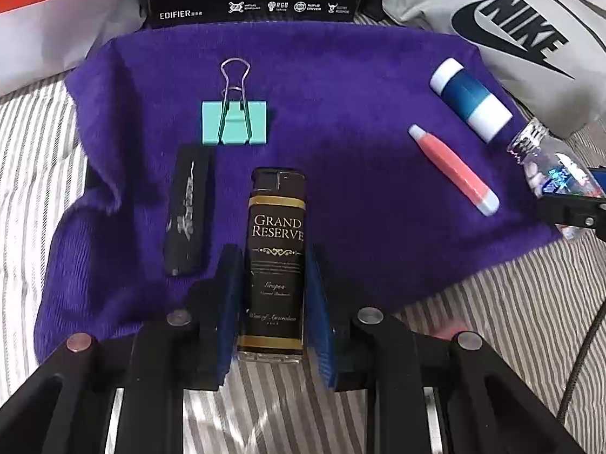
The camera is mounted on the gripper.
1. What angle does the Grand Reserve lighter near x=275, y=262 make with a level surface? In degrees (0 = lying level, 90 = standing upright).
3°
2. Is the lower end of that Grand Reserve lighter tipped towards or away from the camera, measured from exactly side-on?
towards
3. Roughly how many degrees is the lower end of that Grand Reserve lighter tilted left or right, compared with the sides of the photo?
left by 1°
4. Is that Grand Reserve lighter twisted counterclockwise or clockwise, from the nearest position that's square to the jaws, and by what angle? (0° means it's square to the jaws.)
clockwise by 2°
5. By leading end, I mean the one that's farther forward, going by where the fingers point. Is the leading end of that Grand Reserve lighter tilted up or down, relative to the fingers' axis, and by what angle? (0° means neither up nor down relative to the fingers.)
up by 46°
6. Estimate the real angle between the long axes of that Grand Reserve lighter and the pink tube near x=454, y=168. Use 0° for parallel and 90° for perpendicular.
41°
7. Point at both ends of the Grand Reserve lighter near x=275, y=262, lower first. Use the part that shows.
x=273, y=356 and x=276, y=168
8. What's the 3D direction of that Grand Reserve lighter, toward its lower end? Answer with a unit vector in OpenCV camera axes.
(0.02, 0.95, -0.32)
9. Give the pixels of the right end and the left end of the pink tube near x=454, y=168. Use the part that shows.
x=496, y=211 and x=411, y=127
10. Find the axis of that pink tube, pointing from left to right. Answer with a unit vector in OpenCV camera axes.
(0.67, 0.72, -0.16)
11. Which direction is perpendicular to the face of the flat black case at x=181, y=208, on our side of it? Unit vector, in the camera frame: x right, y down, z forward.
(0.23, -0.39, -0.89)
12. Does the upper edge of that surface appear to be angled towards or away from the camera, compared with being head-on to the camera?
away
